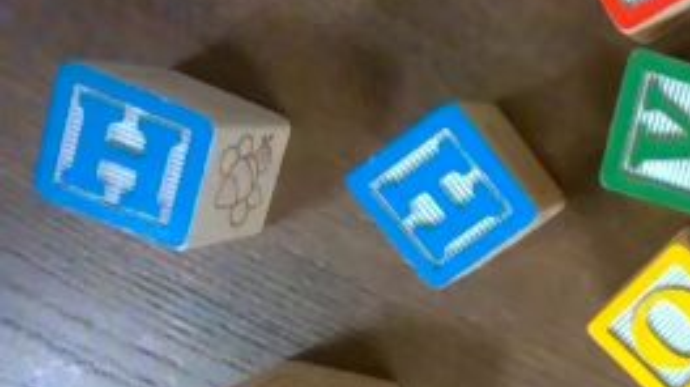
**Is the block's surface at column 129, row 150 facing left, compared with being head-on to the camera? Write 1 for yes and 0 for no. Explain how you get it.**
Normal (right, down, forward): [-0.43, 0.09, -0.90]
Result: 1

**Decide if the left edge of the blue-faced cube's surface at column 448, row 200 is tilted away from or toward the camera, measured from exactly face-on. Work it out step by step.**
Normal (right, down, forward): [-0.41, 0.12, -0.90]
Result: Away from the camera.

